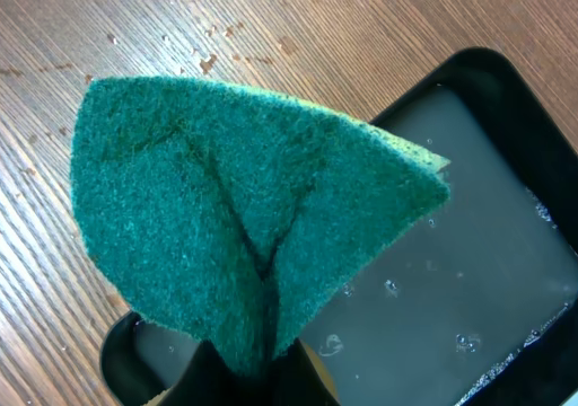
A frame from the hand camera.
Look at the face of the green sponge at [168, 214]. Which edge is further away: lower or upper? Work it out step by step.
Normal (right, down, forward): (-0.15, 0.11, -0.98)
Result: The lower edge

